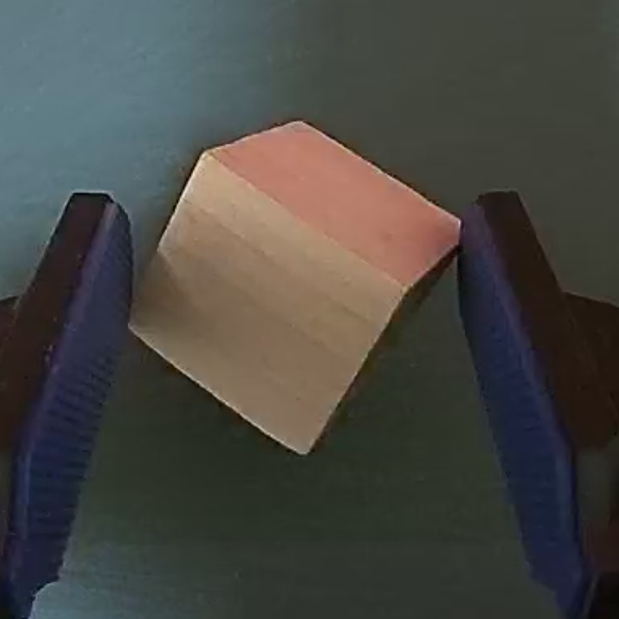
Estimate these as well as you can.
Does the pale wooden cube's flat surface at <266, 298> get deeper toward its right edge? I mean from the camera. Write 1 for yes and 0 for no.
0

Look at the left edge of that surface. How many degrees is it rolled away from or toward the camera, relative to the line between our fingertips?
24° away from the camera

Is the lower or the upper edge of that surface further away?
the lower edge

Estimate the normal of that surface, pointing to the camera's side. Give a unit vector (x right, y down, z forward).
[-0.39, 0.31, -0.87]

